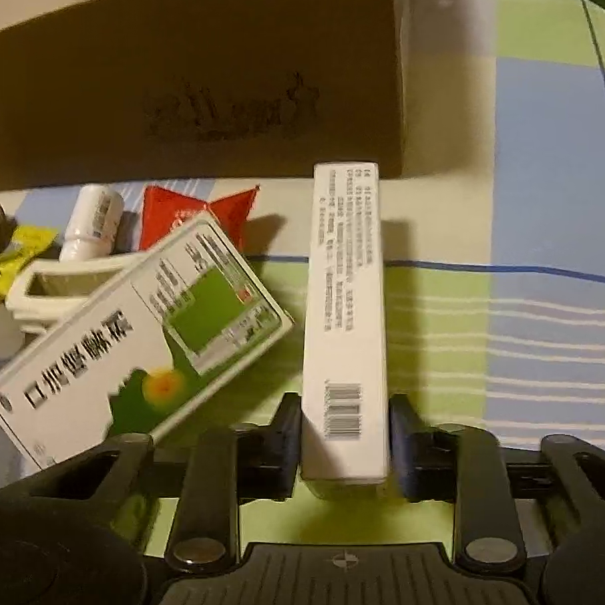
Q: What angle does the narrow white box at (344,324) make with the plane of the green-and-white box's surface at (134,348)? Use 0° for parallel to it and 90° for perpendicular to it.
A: 26 degrees
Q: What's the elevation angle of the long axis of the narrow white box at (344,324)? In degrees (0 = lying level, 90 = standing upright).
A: 1 degree
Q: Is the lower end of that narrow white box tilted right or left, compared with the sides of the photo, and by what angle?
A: 0 degrees
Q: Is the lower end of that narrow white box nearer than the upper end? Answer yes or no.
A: yes
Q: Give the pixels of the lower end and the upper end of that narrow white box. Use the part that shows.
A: (345,485) and (343,162)
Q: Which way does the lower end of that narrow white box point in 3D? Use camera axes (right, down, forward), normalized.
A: x=-0.04, y=0.85, z=-0.52
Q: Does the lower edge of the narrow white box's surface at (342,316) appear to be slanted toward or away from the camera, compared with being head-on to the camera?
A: toward
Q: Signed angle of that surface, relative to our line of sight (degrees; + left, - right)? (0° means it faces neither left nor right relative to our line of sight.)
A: 5
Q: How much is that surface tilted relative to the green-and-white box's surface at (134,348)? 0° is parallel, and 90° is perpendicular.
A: 35 degrees
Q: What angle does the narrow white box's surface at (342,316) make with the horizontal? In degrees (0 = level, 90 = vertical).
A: 3 degrees
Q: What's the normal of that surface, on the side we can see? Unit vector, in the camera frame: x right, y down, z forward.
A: x=-0.14, y=-0.52, z=-0.84
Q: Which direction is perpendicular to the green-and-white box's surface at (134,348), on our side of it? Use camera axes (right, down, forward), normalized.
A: x=0.23, y=-0.06, z=-0.97
